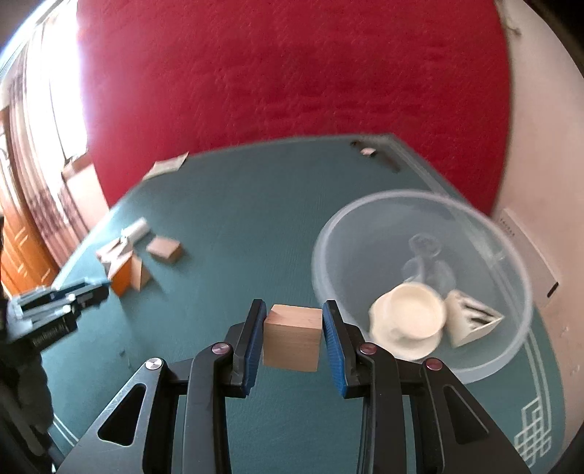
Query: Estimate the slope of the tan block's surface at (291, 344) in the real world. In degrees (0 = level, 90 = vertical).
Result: 57 deg
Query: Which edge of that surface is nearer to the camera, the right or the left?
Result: the right edge
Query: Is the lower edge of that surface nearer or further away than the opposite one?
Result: further away
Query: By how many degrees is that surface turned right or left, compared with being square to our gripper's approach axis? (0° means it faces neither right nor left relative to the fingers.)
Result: 8 deg left
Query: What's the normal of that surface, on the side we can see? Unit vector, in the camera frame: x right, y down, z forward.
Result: x=-0.14, y=0.13, z=-0.98
